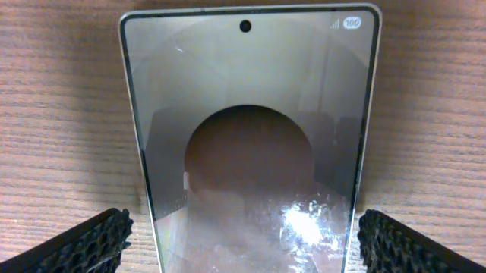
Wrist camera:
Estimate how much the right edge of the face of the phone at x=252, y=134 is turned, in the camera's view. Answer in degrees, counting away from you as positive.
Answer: -1
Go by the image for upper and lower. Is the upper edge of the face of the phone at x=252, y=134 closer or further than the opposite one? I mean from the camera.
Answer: closer
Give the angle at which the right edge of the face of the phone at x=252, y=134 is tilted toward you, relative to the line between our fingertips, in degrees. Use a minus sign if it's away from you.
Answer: 2
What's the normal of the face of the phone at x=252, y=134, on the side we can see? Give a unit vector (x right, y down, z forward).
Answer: (-0.05, 0.31, -0.95)
